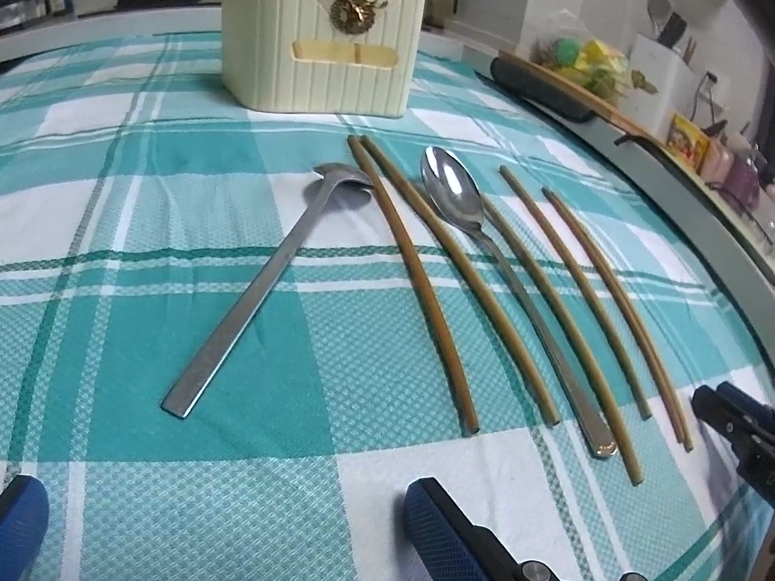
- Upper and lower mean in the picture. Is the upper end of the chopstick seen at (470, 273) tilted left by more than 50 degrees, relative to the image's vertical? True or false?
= false
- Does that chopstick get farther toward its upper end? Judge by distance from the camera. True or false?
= true
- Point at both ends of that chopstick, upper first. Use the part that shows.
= (360, 137) and (555, 424)
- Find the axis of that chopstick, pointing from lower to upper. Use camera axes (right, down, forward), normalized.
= [-0.35, -0.68, 0.65]
